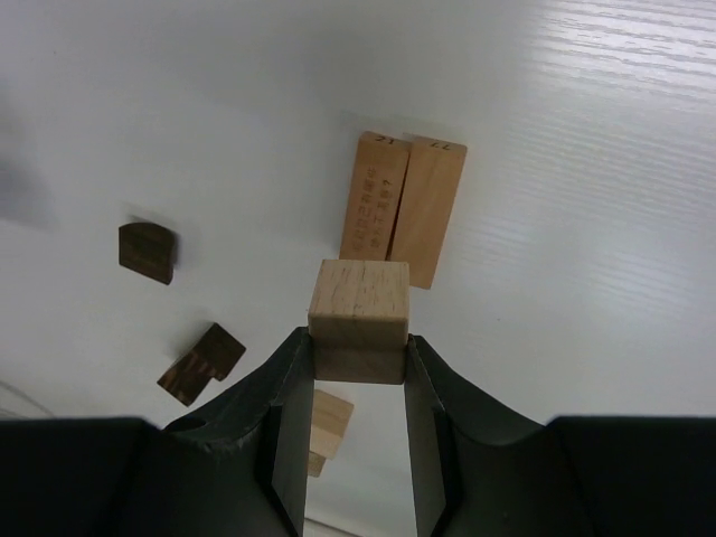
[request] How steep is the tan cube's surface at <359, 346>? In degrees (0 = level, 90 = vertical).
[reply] 11 degrees
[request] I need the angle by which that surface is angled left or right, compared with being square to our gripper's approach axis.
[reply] 5 degrees left
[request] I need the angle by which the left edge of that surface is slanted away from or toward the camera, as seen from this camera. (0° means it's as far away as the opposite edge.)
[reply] 6 degrees away
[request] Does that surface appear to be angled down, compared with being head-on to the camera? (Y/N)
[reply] Y
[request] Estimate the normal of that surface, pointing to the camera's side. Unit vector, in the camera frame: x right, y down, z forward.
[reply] [-0.08, 0.57, -0.82]
